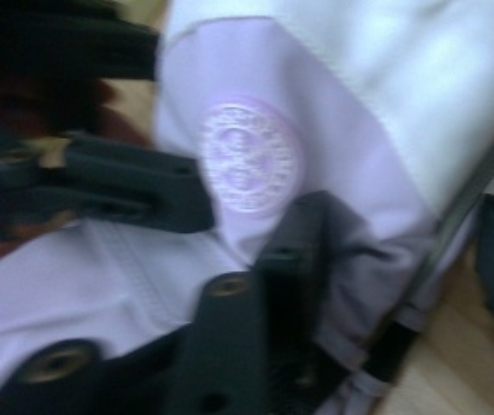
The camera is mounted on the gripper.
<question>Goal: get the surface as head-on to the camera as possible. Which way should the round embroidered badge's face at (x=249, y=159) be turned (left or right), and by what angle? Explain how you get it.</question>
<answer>Normal (right, down, forward): [-0.28, 0.32, -0.91]
Result: turn it right by 16 degrees</answer>
